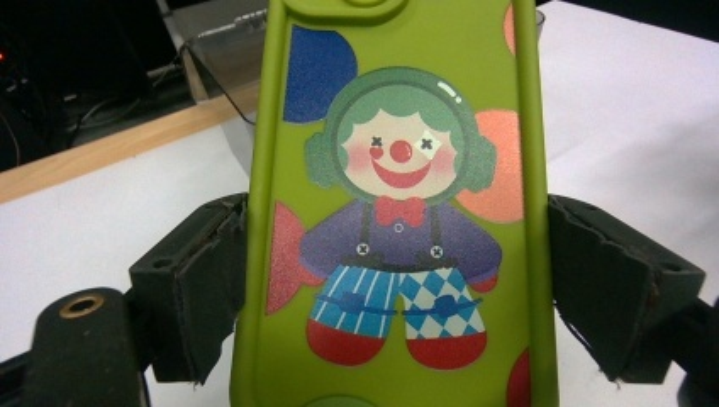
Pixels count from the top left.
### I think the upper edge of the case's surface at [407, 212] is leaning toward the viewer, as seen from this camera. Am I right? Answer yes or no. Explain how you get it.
Normal (right, down, forward): x=0.00, y=-0.19, z=-0.98
Result: no

